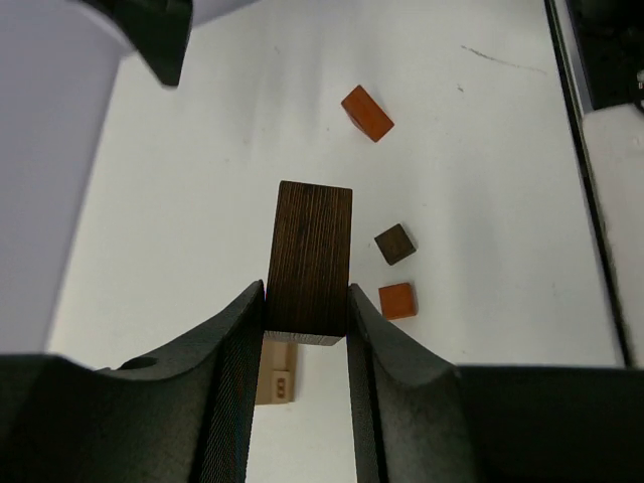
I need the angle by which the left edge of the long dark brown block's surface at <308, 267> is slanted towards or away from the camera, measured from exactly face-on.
3 degrees towards.
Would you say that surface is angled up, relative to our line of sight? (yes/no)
Yes.
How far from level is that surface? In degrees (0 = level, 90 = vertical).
29 degrees.
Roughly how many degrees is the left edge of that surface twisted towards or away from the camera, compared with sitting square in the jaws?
4 degrees towards.
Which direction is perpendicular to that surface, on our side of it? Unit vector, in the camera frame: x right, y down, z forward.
x=0.07, y=-0.36, z=-0.93
